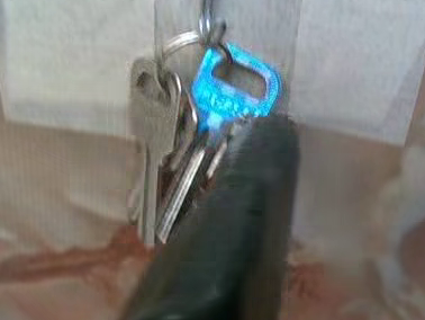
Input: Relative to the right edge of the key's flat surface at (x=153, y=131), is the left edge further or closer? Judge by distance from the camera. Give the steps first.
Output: Normal (right, down, forward): [-0.15, 0.55, -0.82]
Result: Further.
